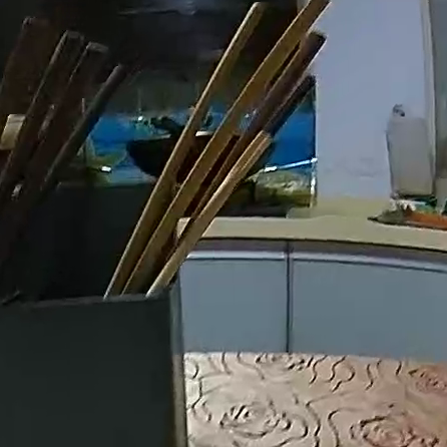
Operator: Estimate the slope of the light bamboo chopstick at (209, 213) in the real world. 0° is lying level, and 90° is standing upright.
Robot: 54 deg
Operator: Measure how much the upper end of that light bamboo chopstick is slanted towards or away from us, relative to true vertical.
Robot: Towards by 6 deg
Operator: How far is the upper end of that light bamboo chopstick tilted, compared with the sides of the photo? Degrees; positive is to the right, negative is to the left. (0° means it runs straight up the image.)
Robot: 36
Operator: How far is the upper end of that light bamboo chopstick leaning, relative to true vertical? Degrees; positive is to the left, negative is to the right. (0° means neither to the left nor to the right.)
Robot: -36
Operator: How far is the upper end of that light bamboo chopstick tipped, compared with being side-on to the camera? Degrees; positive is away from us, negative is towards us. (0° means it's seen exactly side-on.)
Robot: -6
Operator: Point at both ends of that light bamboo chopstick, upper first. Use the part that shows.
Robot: (268, 133) and (151, 296)
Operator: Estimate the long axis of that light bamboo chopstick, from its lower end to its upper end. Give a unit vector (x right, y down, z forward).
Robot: x=0.56, y=-0.82, z=-0.11
